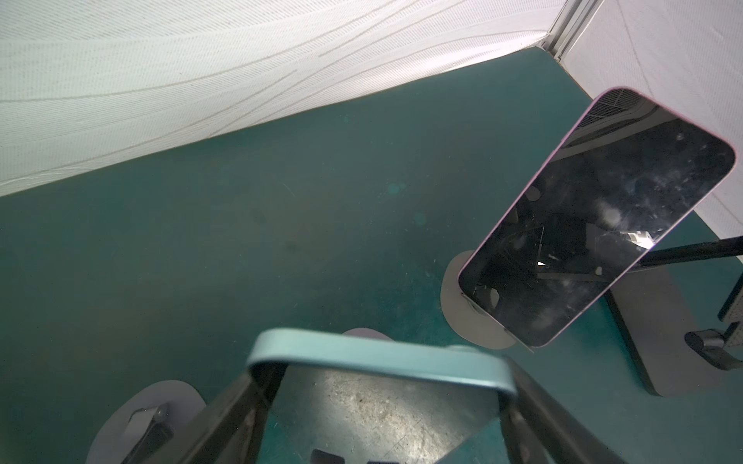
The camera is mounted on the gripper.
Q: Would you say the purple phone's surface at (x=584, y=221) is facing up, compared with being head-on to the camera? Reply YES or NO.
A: NO
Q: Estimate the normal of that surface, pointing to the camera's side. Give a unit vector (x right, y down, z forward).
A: [-0.41, 0.20, -0.89]
